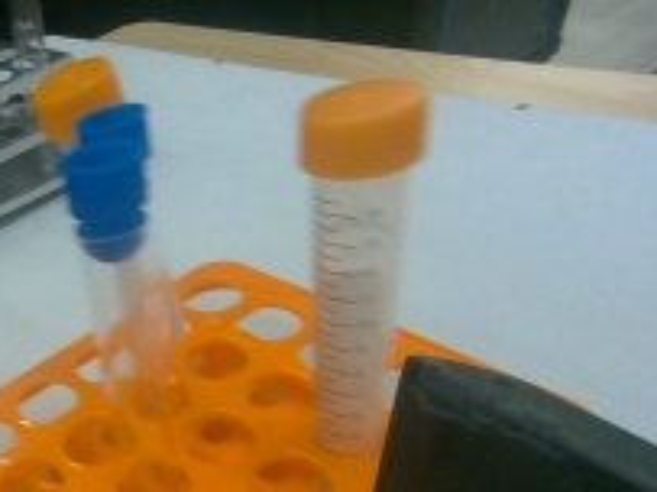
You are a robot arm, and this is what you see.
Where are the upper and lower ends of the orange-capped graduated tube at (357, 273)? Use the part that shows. (364, 81) and (349, 452)
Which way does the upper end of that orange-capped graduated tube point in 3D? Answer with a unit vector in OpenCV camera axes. (-0.03, -0.86, -0.52)
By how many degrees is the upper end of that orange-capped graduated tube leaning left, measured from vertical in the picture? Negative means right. -2
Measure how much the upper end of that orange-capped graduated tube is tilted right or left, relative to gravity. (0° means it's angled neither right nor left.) Left by 3°
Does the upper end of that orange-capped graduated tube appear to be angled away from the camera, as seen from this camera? No
